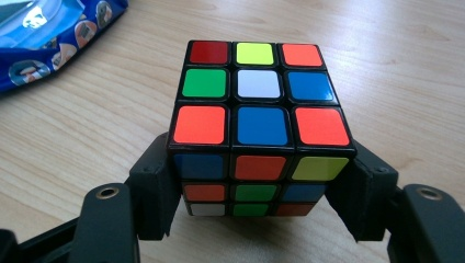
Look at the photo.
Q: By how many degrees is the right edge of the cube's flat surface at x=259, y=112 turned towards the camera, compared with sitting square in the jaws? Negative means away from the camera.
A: -2
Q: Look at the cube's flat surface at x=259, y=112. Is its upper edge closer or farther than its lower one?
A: Farther
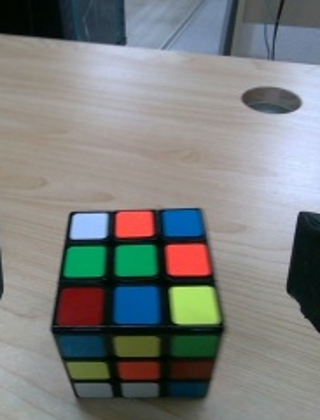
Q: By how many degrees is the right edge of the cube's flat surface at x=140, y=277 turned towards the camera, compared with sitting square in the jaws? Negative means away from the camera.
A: 4
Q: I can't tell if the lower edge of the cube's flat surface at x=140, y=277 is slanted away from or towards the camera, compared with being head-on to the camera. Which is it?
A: Towards
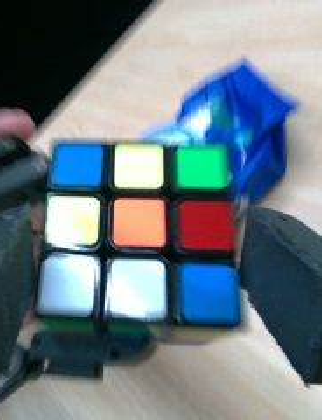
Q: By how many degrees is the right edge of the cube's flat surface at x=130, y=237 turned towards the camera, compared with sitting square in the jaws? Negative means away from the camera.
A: 3
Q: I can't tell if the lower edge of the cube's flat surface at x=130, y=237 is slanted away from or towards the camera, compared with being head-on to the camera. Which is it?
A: Towards
